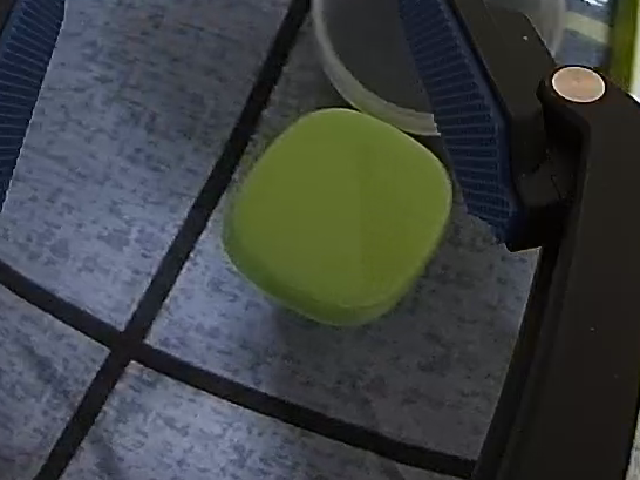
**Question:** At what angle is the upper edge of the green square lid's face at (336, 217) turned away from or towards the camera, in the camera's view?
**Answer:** Away from the camera by 7°

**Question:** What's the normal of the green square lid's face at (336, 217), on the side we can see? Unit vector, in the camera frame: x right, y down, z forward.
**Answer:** [0.02, -0.10, -1.00]

